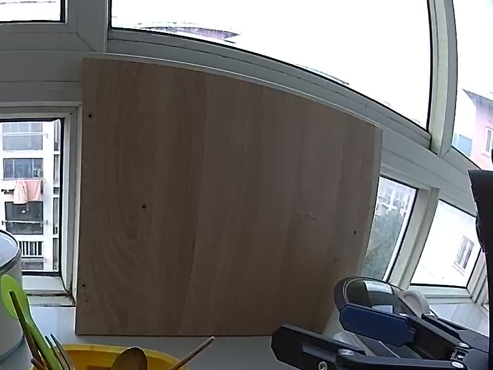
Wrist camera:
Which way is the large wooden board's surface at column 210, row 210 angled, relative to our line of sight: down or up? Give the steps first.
Normal (right, down, forward): (0.46, 0.13, -0.88)
Result: down
